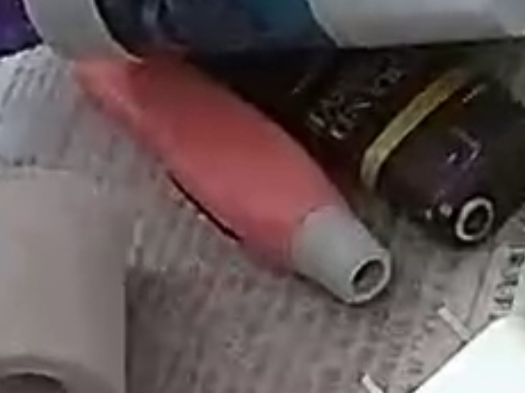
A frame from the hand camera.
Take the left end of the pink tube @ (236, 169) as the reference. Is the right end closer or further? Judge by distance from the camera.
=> closer
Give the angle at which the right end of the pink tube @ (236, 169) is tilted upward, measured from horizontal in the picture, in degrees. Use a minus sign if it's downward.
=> -39
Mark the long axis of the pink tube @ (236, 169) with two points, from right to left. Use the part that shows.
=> (387, 290) and (86, 46)
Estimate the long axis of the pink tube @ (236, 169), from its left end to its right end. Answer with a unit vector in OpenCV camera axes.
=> [0.57, 0.45, -0.68]
